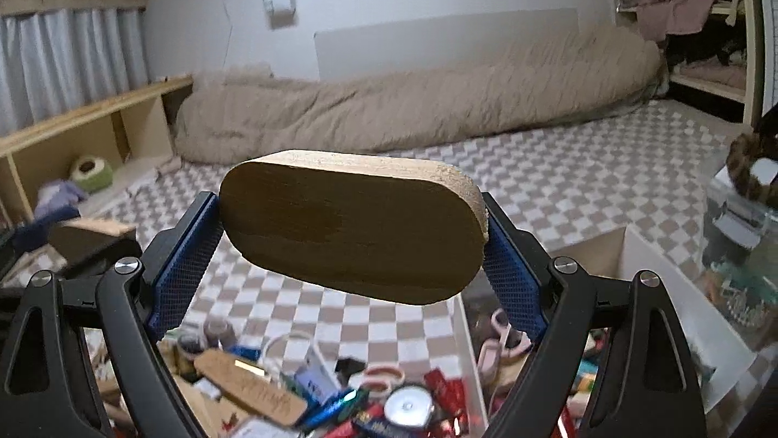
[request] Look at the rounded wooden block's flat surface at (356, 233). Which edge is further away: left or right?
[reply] The left edge.
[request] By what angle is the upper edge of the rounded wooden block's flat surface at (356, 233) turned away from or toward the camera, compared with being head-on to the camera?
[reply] 32° toward the camera.
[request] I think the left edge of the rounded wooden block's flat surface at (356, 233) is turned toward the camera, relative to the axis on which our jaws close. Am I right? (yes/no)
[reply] No.
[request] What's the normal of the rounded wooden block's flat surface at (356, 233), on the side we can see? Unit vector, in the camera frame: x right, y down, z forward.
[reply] (-0.20, 0.48, -0.86)
